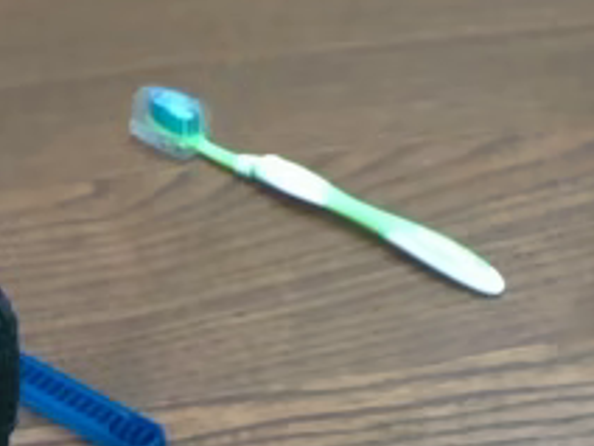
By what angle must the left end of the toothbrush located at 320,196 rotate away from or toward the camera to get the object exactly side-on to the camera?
turn it 34° toward the camera
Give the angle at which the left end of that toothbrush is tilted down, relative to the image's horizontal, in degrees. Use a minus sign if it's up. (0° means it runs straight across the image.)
-24
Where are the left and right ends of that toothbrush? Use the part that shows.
128,109 and 507,280
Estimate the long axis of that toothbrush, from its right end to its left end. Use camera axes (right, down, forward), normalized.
(-0.76, -0.37, 0.54)
